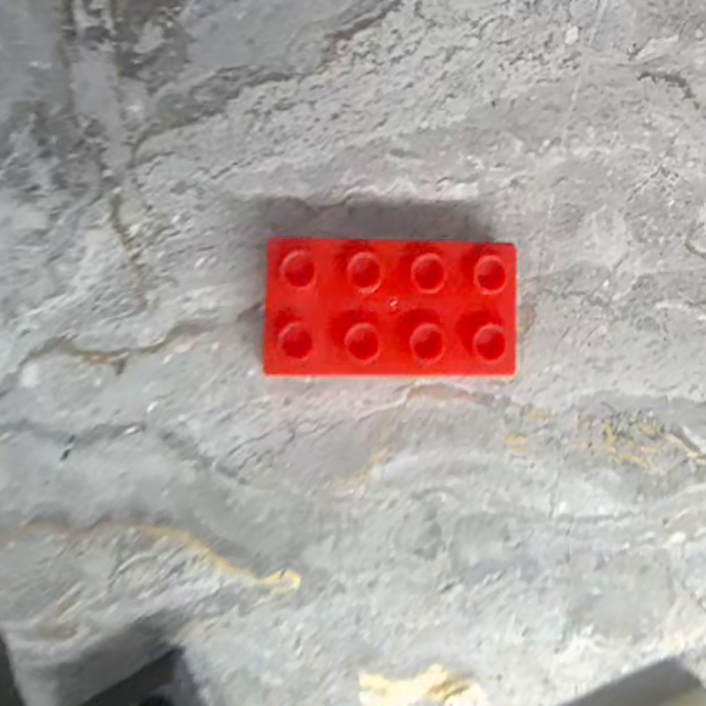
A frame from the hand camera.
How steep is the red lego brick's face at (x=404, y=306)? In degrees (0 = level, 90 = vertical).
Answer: 5°
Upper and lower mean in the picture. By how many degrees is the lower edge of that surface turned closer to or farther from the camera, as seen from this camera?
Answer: 3° closer
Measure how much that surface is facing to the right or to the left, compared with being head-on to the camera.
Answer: 6° right
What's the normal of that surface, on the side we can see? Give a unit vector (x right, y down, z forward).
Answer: x=0.05, y=-0.01, z=-1.00
